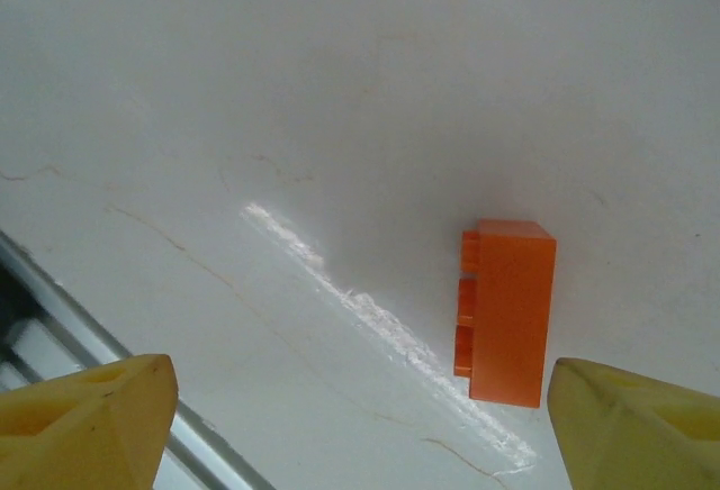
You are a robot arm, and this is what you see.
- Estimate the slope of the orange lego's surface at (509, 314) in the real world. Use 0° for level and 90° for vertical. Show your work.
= Normal (right, down, forward): (-0.23, 0.19, -0.95)
Up: (-0.22, 0.19, -0.96)
Result: 1 degree
